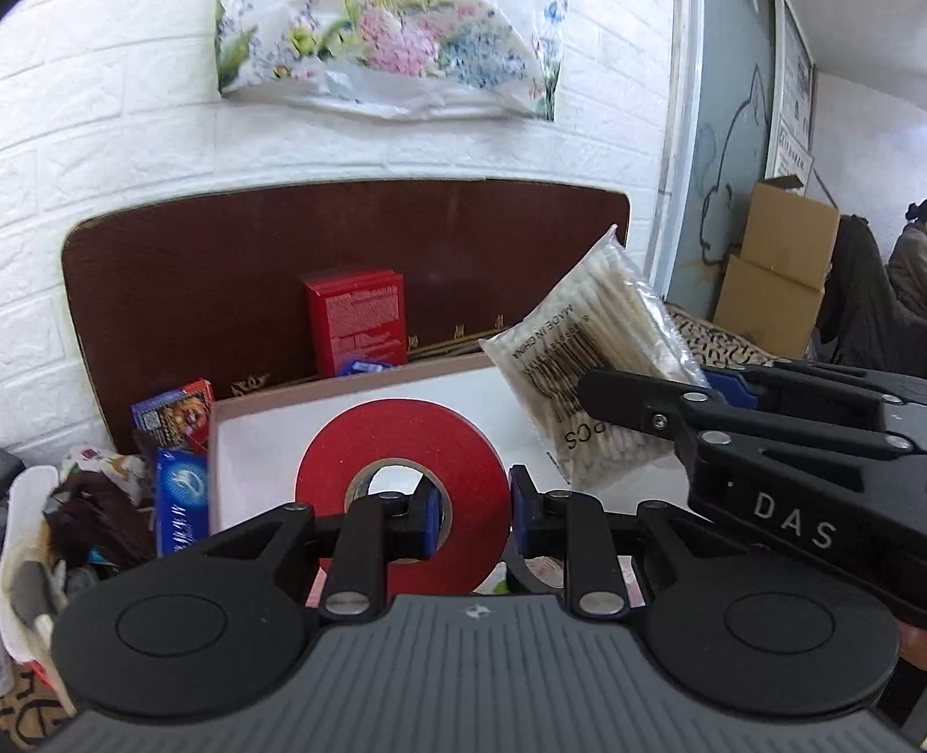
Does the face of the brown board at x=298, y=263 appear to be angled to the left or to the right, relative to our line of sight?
Right.
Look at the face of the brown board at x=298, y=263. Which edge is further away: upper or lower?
Lower.
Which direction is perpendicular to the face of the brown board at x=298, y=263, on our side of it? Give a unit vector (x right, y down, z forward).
x=0.61, y=0.40, z=-0.69
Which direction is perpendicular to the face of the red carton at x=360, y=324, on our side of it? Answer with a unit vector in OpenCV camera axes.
x=0.59, y=0.38, z=-0.71
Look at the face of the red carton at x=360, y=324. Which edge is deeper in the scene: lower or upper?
Lower.
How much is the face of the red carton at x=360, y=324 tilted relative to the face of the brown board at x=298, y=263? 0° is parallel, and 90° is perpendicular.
2 degrees.
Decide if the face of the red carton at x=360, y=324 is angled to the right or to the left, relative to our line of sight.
Right.
